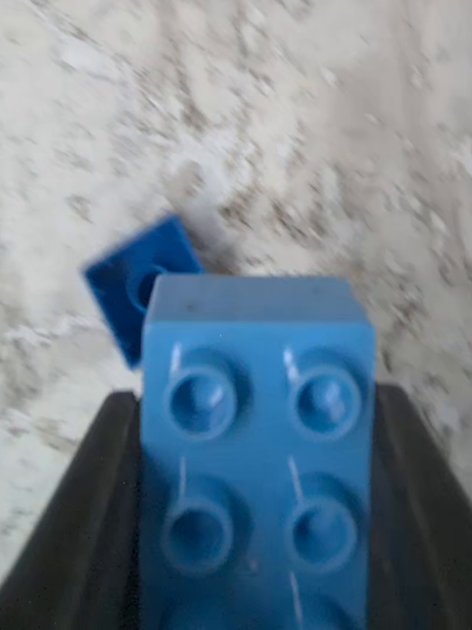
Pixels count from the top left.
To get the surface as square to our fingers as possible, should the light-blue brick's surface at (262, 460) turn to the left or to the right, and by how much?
turn it left by 7°
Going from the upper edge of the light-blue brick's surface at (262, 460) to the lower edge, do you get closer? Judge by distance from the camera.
no
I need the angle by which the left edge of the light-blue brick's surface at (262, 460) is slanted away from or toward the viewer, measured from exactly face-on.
toward by 8°
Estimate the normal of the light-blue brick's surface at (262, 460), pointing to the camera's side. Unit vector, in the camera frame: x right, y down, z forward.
x=0.09, y=0.27, z=-0.96
